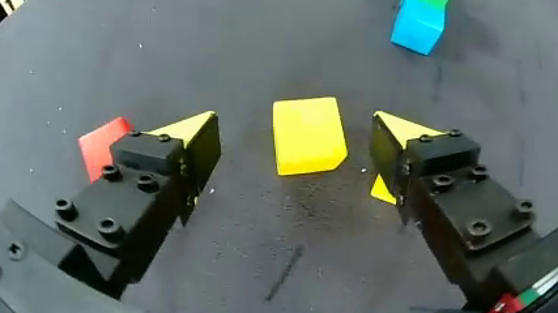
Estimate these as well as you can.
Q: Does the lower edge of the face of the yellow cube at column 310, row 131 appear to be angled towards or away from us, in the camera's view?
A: towards
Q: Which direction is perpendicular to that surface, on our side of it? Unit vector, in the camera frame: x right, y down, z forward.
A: [0.00, -0.21, -0.98]
